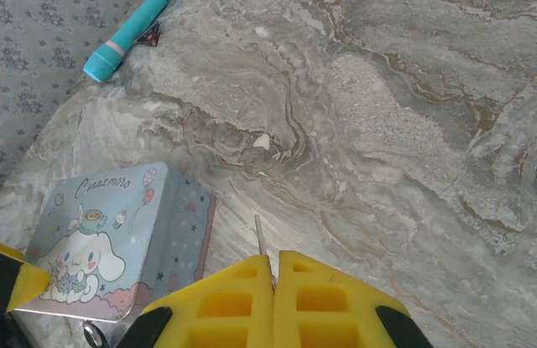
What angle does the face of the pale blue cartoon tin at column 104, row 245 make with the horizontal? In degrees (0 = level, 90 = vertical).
1°
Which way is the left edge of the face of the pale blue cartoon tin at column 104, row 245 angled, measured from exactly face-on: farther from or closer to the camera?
farther
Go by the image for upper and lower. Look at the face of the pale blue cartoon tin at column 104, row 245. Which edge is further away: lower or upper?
upper
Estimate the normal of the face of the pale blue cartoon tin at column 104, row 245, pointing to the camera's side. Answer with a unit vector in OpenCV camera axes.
[-0.46, -0.40, -0.79]
